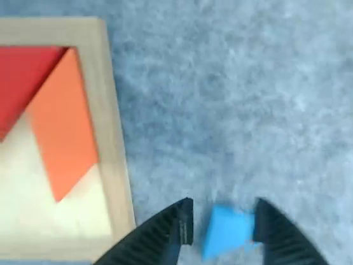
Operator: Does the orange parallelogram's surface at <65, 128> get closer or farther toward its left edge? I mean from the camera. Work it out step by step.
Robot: Normal (right, down, forward): [-0.09, 0.38, -0.92]
Result: farther
